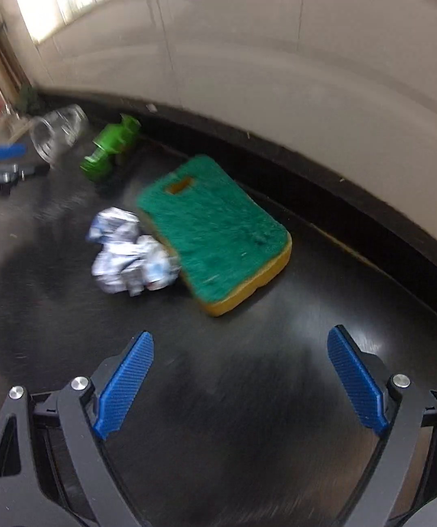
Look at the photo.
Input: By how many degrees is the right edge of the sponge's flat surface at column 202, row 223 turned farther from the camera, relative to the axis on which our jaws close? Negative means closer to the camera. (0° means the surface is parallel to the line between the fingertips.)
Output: -2
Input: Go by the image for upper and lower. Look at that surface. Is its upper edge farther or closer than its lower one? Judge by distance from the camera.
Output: farther
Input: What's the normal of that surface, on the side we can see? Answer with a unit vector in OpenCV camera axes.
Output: x=-0.12, y=-0.41, z=-0.91
